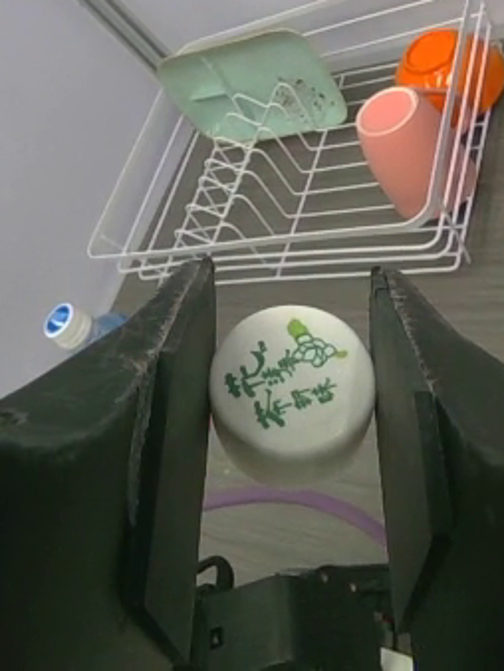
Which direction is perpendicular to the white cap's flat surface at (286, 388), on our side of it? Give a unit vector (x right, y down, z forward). [-0.02, -0.49, -0.87]
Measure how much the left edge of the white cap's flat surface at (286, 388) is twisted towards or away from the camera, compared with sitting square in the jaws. 2 deg towards.
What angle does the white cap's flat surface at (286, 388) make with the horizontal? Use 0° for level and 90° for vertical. 34 deg.
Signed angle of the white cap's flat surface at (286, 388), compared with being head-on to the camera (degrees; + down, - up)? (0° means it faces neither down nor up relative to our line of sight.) -26
